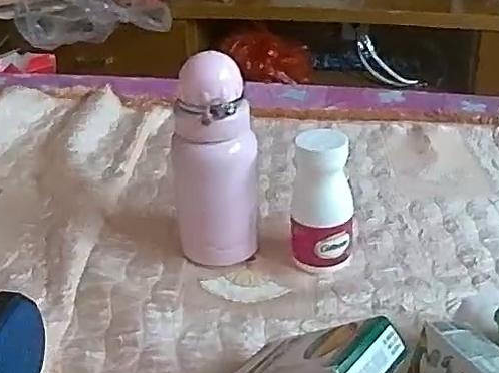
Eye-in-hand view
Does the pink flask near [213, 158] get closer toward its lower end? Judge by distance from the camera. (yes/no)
no

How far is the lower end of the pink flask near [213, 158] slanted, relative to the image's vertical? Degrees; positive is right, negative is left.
5

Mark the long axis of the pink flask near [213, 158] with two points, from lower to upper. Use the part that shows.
[223, 266] and [204, 50]

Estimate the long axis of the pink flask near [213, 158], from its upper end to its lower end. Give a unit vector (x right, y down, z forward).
[0.06, 0.91, 0.42]

